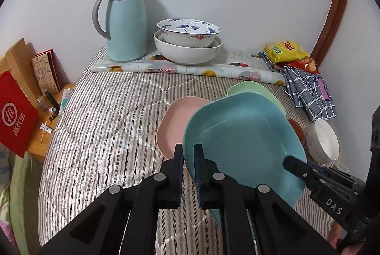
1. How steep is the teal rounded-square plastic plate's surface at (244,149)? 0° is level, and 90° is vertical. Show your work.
Normal (right, down, forward): (0.16, -0.36, -0.92)
Up: (0.14, -0.52, -0.84)
Result: 10°.
